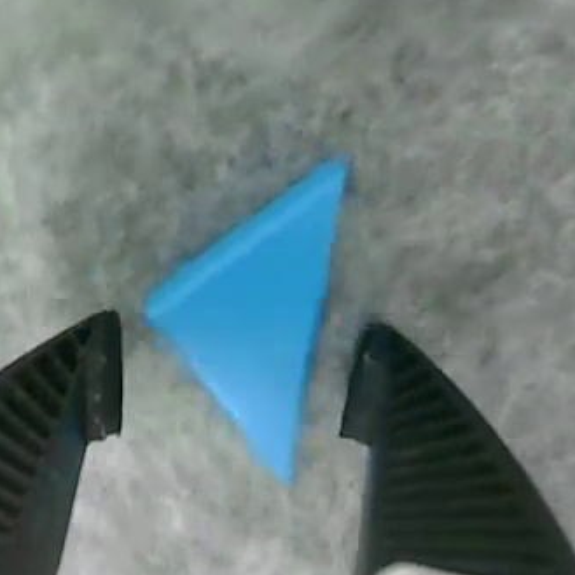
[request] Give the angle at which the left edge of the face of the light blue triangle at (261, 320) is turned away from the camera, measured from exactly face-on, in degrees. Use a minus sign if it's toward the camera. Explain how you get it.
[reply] Normal (right, down, forward): (0.07, 0.37, -0.92)
Result: -2
